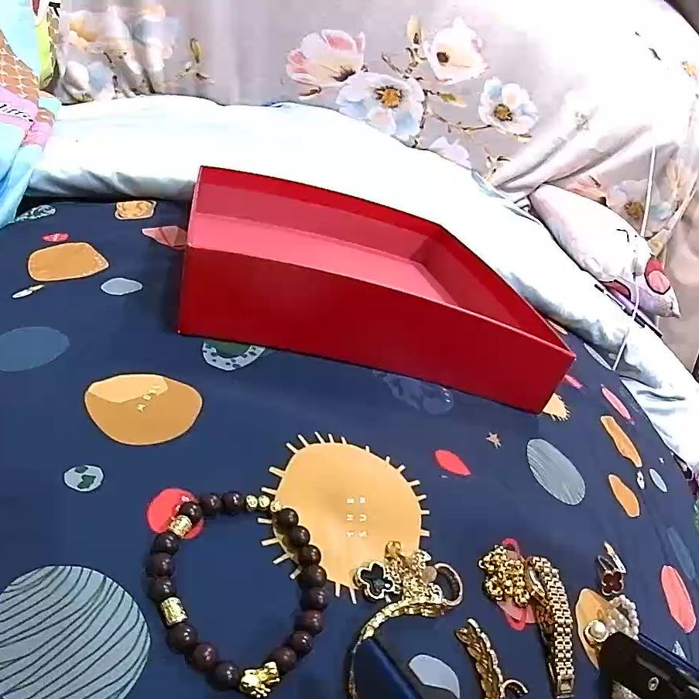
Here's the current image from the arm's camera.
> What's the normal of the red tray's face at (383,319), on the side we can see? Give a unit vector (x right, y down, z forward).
(0.18, 0.56, -0.81)
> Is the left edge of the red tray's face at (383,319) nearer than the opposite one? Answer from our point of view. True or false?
true
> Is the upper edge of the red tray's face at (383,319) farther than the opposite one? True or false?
false
